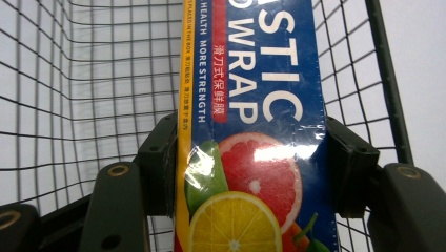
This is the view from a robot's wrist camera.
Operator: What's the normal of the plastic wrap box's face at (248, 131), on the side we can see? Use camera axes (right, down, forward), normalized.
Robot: [0.01, -0.22, -0.98]
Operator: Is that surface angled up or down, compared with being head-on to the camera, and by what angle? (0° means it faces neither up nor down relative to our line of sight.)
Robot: 11 degrees up
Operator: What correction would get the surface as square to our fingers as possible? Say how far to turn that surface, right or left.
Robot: turn it 1 degree left
